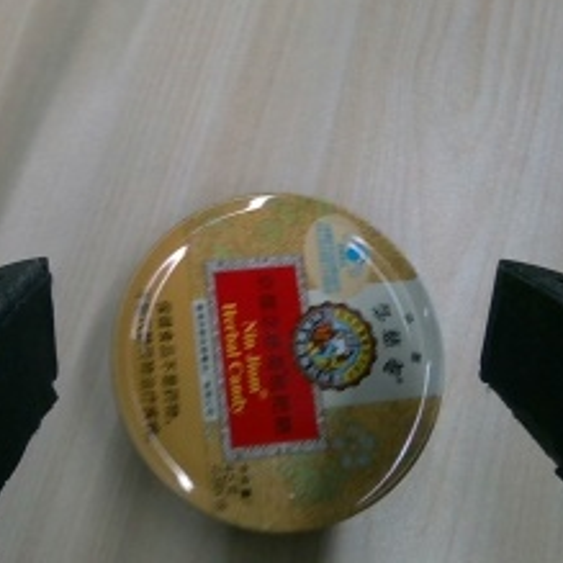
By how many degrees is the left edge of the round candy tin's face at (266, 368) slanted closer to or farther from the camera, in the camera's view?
closer by 7°
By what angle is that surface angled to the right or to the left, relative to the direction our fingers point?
right by 4°
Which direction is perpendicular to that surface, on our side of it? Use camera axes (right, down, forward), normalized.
[0.16, -0.21, -0.97]
